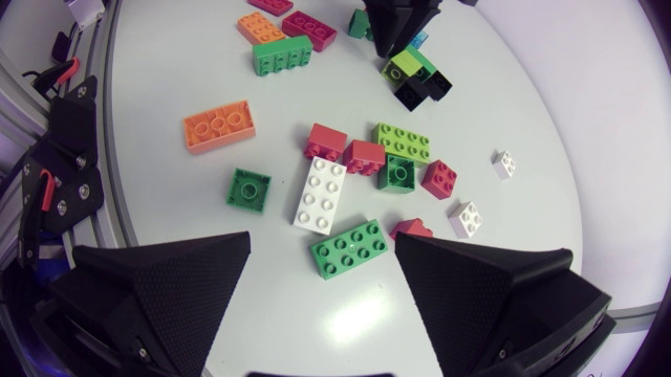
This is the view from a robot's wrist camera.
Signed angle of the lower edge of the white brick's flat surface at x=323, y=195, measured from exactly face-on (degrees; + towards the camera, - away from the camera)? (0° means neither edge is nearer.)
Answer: 11
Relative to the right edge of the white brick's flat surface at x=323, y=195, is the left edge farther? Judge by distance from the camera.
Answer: no
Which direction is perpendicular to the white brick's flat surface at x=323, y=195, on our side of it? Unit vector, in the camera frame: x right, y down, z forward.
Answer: x=0.24, y=-0.22, z=-0.95
